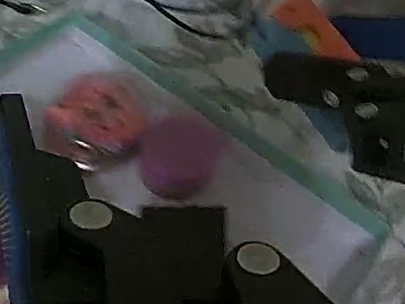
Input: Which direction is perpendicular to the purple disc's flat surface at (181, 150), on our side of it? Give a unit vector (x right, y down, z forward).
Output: [0.24, -0.60, -0.77]
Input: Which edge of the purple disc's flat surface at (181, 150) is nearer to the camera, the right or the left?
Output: Left.
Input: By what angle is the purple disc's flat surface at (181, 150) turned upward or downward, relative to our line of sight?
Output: 38° up.
